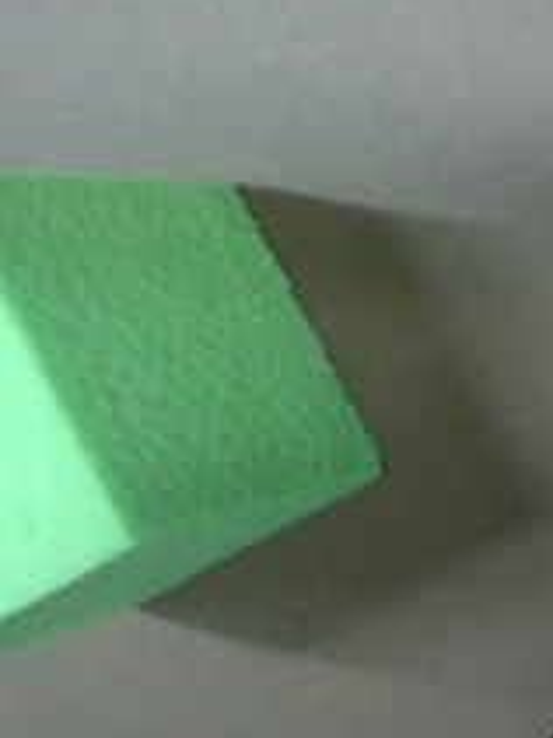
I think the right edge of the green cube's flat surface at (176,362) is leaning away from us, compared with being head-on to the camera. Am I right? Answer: yes
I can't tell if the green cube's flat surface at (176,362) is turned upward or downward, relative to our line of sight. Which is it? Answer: up
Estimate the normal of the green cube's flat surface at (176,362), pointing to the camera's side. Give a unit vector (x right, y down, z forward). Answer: x=0.70, y=-0.44, z=-0.56
